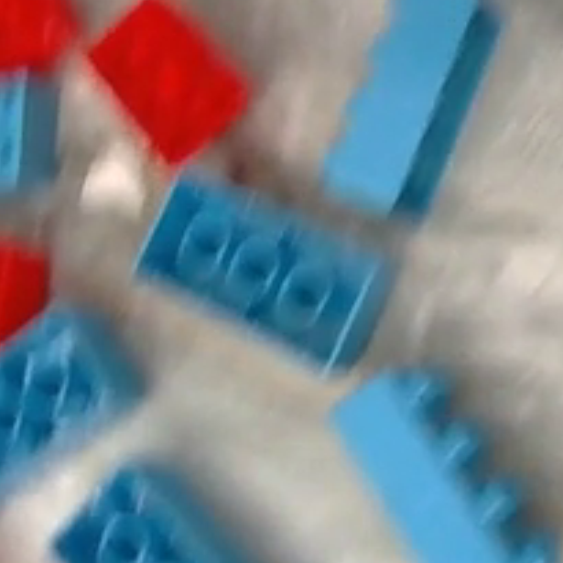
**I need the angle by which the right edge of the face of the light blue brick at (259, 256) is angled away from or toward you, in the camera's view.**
Toward me by 26°.

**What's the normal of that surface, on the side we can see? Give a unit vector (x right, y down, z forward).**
[-0.42, -0.06, -0.91]

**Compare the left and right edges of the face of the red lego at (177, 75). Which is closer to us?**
The right edge.

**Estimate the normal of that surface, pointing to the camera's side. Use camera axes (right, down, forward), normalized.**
[-0.40, -0.03, -0.92]

